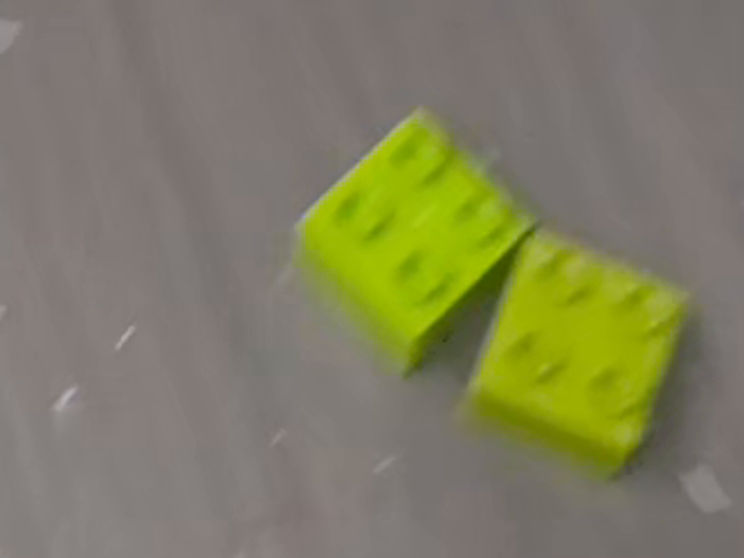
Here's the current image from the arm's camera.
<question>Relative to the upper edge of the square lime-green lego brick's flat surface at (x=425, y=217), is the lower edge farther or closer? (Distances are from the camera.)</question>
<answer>Closer.</answer>
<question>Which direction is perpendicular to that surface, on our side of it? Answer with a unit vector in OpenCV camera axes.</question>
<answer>x=0.01, y=-0.37, z=-0.93</answer>
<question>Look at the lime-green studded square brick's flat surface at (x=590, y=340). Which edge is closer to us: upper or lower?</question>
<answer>The lower edge.</answer>
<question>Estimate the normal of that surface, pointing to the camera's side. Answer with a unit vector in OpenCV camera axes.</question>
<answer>x=0.07, y=-0.34, z=-0.94</answer>
